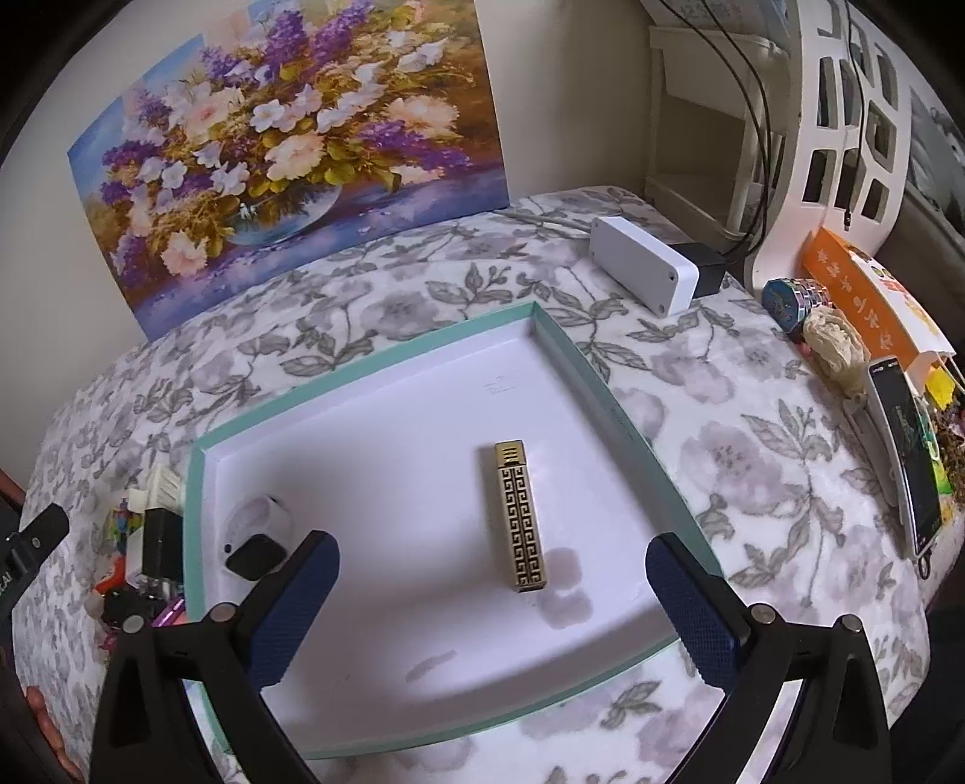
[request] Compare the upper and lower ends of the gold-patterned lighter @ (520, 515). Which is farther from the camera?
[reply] Upper
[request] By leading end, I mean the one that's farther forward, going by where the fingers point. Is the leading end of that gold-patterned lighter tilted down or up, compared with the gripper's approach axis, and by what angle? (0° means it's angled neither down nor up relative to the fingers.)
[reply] Up by 42 degrees
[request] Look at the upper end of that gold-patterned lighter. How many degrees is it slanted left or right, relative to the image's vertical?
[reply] Left by 9 degrees
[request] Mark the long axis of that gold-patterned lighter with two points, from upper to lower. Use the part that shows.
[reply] (507, 441) and (531, 590)
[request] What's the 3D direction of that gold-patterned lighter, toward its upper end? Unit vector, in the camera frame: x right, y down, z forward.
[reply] (-0.11, -0.78, 0.61)
